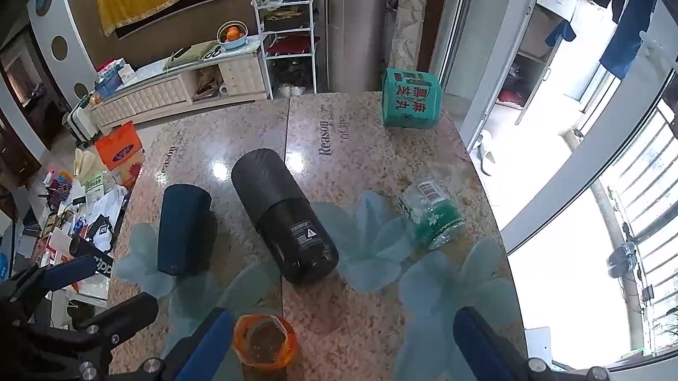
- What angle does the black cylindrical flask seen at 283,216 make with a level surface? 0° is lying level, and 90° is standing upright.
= 4 degrees
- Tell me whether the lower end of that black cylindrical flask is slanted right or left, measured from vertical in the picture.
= right
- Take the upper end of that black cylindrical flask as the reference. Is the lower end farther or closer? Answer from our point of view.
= closer
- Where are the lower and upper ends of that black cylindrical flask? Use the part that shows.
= 321,278 and 248,152
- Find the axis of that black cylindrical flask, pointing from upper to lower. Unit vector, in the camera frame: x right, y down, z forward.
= x=0.53, y=0.73, z=-0.43
